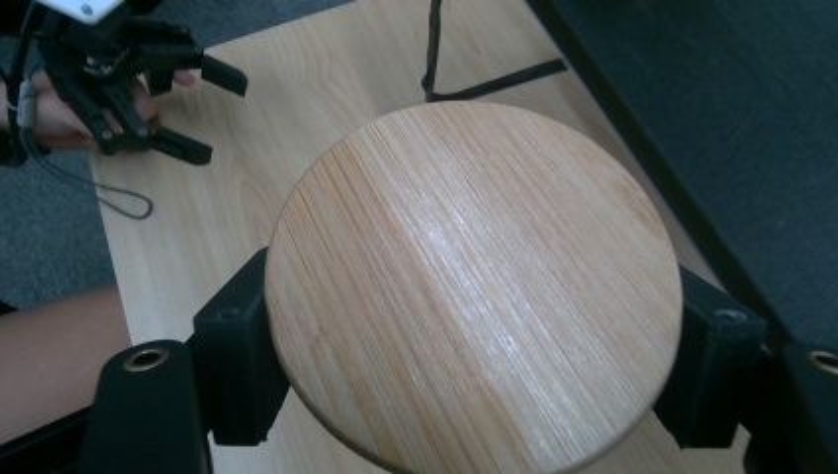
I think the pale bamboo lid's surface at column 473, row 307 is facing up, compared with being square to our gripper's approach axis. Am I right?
Yes
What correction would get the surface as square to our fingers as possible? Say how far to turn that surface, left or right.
Turn it 2° right
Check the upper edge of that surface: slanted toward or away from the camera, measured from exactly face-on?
Away
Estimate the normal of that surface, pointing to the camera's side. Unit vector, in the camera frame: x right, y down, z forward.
x=-0.01, y=-0.46, z=-0.89
